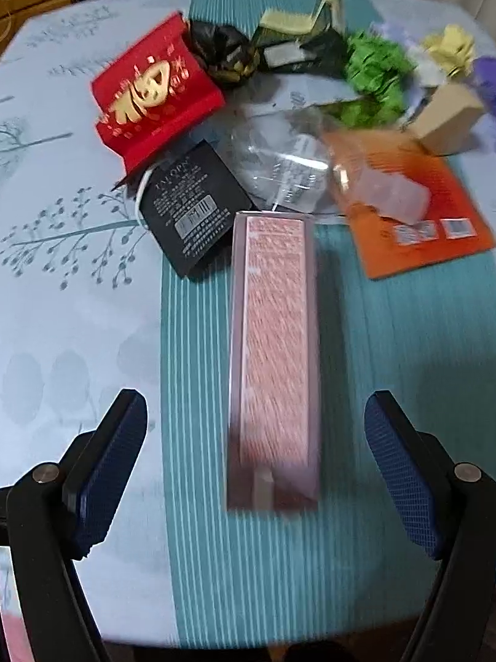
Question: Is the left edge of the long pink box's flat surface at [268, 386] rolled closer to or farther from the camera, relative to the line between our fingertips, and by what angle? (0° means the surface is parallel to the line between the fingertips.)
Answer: closer by 1 deg

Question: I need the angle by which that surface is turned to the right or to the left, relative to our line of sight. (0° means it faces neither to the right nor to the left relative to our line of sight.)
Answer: right by 4 deg

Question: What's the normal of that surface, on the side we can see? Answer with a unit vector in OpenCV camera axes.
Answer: [0.02, -0.26, -0.96]

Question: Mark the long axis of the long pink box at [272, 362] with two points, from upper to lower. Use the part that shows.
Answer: [268, 211] and [273, 513]

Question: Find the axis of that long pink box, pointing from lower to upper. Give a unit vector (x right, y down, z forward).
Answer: [0.00, -0.96, 0.27]

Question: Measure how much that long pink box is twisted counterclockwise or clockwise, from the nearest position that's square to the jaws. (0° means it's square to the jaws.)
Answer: 0 deg

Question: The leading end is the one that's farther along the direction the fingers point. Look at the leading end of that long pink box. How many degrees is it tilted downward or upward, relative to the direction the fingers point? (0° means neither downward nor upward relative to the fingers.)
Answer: up by 55 deg

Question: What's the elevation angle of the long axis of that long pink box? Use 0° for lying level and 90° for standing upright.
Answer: 0 deg

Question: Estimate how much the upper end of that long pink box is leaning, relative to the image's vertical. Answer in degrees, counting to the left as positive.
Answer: 1

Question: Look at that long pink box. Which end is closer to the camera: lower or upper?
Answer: lower

